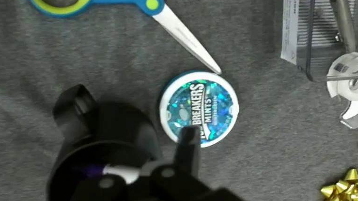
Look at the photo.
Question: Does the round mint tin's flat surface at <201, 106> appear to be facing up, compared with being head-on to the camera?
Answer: no

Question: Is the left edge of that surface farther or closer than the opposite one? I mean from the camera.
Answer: closer

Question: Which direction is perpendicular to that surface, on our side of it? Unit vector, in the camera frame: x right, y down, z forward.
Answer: (0.12, 0.30, -0.94)

